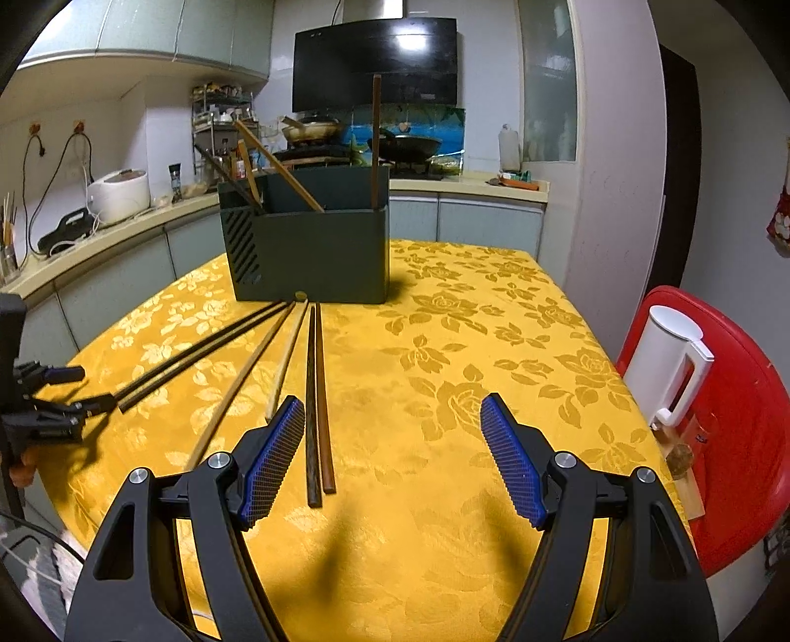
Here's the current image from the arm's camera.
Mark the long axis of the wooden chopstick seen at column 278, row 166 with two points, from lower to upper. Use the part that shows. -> column 322, row 213 and column 235, row 121
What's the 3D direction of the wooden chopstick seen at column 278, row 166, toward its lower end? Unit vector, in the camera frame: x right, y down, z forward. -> (0.58, 0.60, 0.55)
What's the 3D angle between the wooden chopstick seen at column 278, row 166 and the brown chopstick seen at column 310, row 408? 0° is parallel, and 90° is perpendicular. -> 86 degrees.
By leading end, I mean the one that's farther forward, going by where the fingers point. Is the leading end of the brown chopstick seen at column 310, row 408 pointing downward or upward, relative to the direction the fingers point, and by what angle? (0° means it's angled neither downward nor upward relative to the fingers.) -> Upward by 14 degrees.
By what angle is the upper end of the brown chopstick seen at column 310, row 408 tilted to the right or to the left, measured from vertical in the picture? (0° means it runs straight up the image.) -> To the left by 1 degree.
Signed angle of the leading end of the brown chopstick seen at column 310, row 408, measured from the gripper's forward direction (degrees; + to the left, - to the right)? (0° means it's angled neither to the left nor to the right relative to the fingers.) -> 12
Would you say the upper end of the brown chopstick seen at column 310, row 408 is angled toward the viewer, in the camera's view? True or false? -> False.
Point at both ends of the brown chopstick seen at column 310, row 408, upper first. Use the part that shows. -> column 312, row 308 and column 315, row 507
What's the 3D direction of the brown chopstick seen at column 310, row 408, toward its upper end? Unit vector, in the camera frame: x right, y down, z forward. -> (-0.22, -0.47, 0.86)
